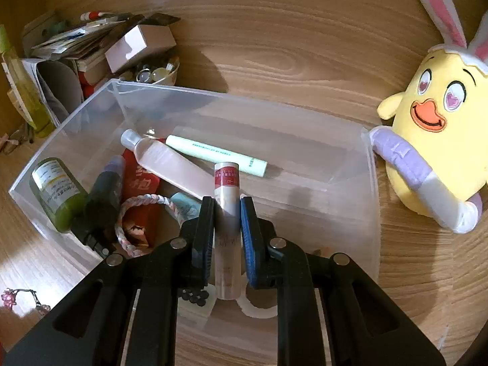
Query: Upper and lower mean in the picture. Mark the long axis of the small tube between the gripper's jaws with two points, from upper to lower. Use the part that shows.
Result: <226, 162> and <229, 299>
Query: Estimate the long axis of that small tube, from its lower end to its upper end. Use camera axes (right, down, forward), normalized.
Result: [-0.05, -0.96, 0.28]
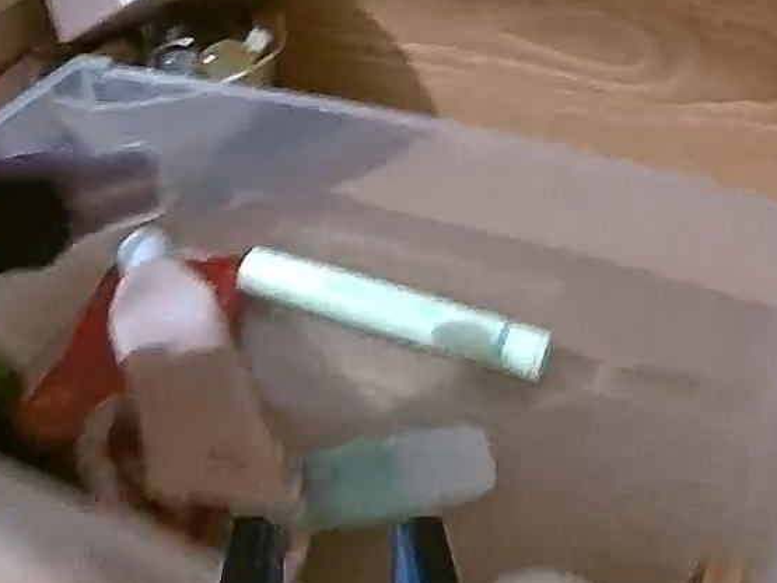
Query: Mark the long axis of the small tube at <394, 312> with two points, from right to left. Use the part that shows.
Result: <547, 359> and <240, 267>
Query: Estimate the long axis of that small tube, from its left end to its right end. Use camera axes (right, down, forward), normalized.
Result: [0.92, 0.27, -0.29]
